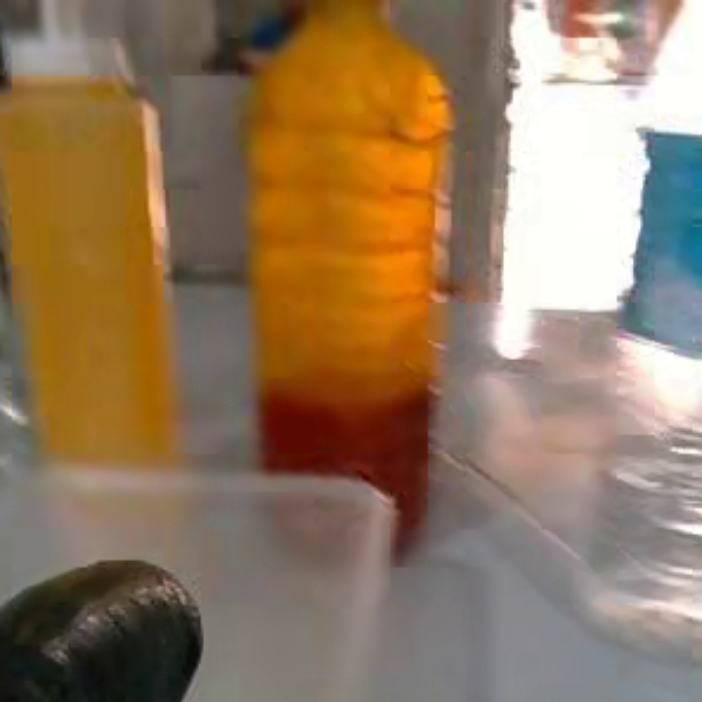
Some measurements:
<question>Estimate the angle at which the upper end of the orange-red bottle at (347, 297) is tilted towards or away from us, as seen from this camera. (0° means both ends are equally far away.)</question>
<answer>towards by 16°</answer>
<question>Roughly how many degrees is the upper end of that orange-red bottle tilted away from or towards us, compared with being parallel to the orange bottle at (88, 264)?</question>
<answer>away by 2°</answer>
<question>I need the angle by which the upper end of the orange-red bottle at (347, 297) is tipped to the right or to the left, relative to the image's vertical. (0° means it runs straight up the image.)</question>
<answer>left by 2°</answer>
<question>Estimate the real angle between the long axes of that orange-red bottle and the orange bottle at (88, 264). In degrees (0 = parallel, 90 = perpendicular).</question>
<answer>7°</answer>
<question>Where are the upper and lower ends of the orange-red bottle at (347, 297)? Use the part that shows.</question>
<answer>(336, 0) and (358, 555)</answer>
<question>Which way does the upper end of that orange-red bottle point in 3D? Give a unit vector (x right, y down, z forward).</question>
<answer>(-0.03, -0.95, -0.31)</answer>
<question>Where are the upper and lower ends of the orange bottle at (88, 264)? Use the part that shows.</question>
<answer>(75, 36) and (99, 467)</answer>
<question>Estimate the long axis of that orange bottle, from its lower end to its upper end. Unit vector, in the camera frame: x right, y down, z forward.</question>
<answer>(0.09, -0.94, -0.33)</answer>
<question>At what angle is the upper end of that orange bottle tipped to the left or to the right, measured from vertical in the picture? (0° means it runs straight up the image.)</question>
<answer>left by 3°</answer>
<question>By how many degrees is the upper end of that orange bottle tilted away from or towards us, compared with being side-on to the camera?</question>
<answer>towards by 16°</answer>
